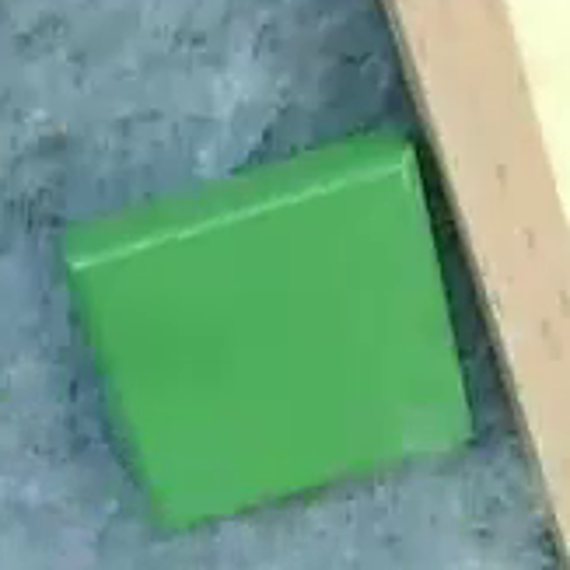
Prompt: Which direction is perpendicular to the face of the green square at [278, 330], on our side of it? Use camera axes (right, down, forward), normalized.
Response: [0.17, 0.43, -0.89]

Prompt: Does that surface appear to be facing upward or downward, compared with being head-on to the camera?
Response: down

